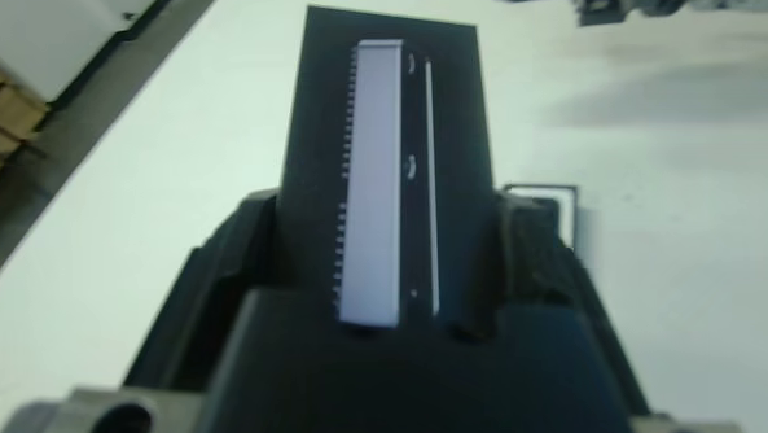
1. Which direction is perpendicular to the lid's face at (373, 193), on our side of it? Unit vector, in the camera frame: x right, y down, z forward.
(0.03, -0.43, -0.90)
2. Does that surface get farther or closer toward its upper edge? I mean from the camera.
Farther.
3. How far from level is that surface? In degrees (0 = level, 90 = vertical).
19 degrees.
